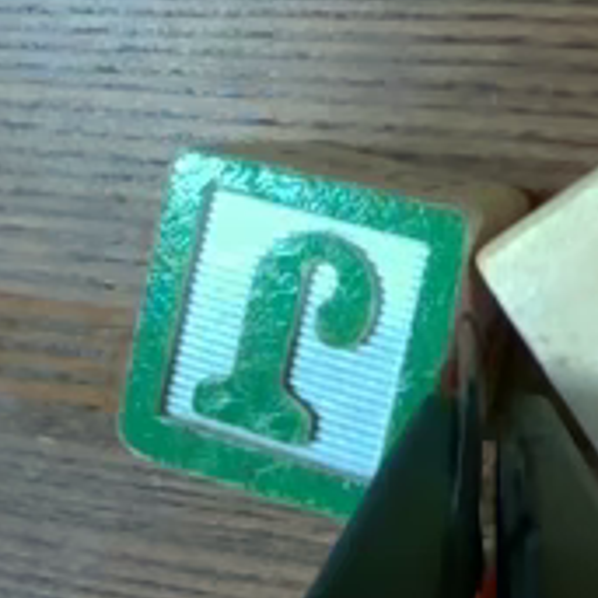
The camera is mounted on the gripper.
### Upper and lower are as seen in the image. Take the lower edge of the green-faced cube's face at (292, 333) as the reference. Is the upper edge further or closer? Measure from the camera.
closer

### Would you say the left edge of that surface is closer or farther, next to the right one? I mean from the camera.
farther

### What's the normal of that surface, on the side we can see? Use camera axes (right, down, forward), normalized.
(-0.37, 0.16, -0.92)

